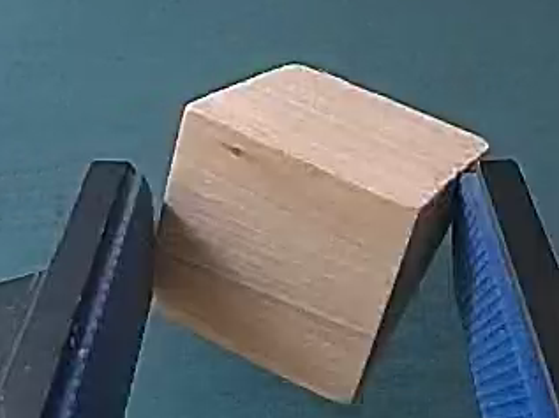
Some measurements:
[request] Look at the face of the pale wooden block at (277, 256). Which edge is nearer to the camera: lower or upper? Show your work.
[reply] Normal (right, down, forward): x=-0.41, y=0.43, z=-0.80
Result: upper
